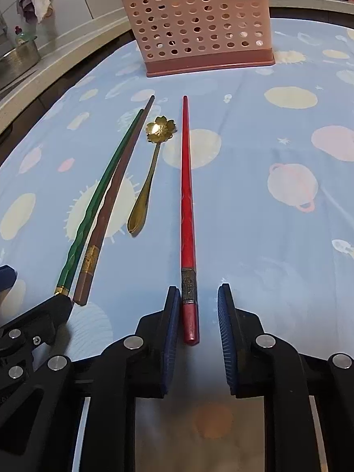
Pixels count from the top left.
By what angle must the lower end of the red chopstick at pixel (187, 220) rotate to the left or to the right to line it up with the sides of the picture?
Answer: turn it left by 1°
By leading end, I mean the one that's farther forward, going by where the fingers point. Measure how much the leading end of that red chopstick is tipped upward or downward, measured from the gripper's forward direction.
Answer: up by 41°
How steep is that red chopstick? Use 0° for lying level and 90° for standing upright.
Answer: 1°
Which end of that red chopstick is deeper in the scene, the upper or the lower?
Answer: upper
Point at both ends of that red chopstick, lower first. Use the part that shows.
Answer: (190, 345) and (185, 96)
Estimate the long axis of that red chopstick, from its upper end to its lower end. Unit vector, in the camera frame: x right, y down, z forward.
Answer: x=0.00, y=0.84, z=-0.54
